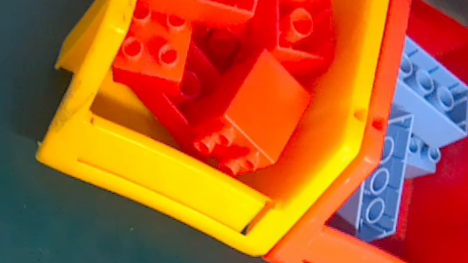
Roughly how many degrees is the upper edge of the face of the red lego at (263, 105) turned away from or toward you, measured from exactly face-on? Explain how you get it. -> Normal (right, down, forward): [0.60, -0.06, -0.80]
Result: Away from me by 7 degrees.
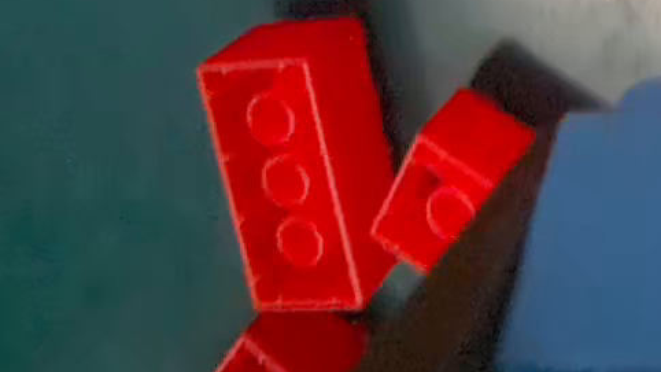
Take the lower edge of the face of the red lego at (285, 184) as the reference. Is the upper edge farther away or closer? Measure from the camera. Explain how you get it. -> Normal (right, down, forward): [-0.47, 0.55, -0.69]
Result: Closer.
